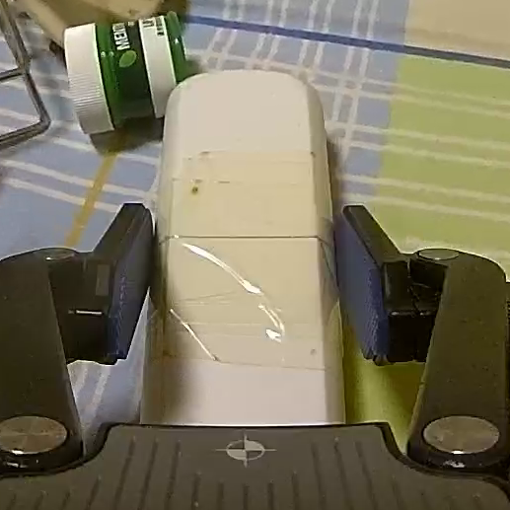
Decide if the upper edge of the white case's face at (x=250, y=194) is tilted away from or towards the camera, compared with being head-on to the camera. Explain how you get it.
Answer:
Normal (right, down, forward): x=-0.01, y=-0.46, z=-0.89
Result: away from the camera
